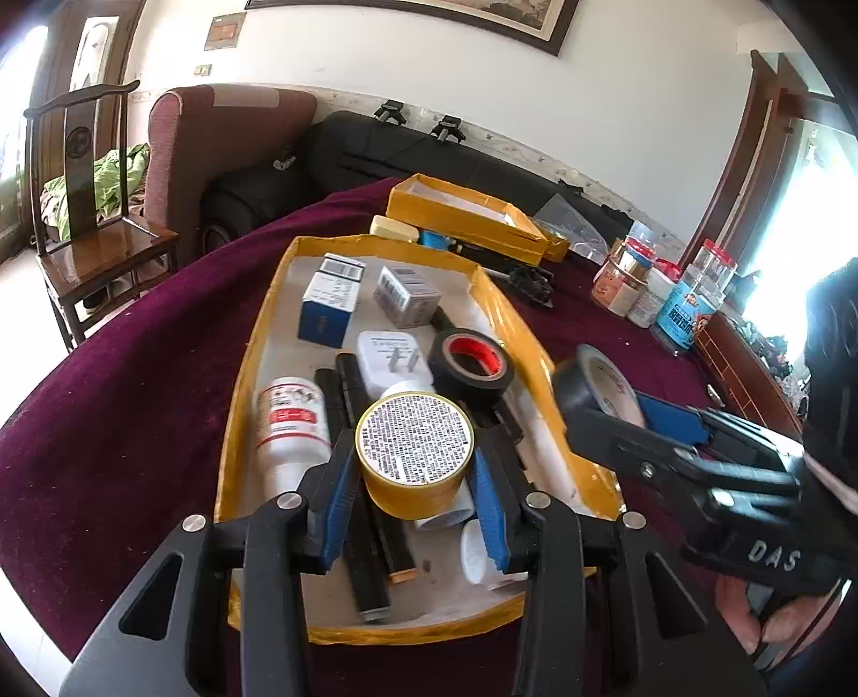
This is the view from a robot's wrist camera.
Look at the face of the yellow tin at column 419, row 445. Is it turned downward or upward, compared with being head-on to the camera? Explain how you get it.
Normal (right, down, forward): x=0.06, y=-0.74, z=-0.68
Result: upward

